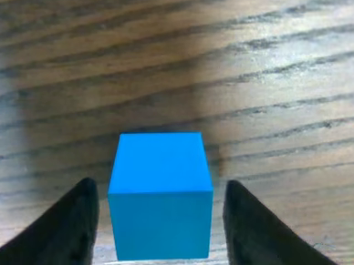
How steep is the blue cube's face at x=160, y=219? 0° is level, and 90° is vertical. 2°
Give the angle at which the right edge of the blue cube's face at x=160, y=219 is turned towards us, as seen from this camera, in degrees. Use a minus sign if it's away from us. -1
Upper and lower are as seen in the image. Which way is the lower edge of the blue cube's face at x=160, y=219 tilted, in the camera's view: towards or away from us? away
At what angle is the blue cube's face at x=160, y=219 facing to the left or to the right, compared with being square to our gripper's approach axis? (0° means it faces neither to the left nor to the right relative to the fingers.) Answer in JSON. {"direction": "right", "degrees": 5}
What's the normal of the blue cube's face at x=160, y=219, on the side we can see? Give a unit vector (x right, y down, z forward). (0.07, 0.50, -0.86)
